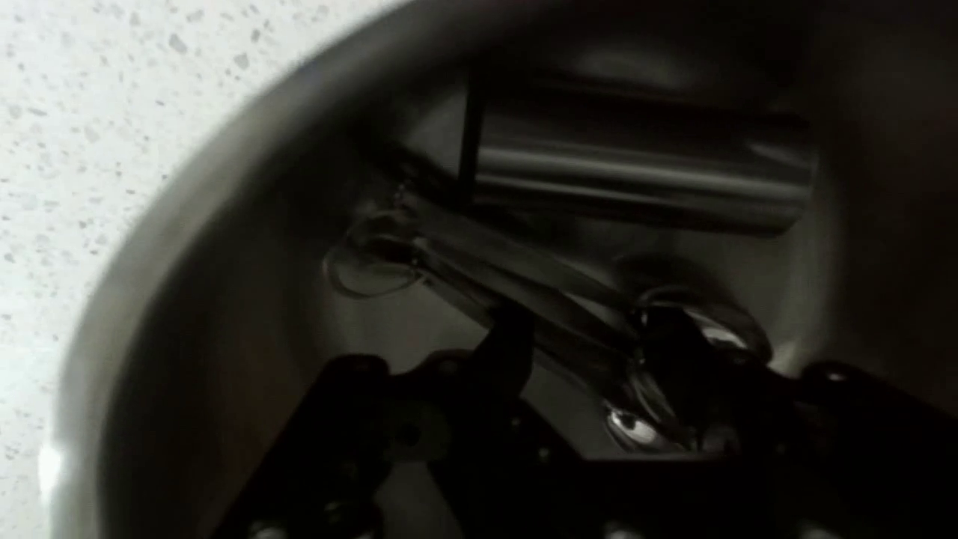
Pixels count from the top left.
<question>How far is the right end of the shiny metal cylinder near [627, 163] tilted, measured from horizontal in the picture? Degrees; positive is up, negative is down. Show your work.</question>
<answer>Ends: right [812, 184]; left [465, 145]
Result: -6</answer>
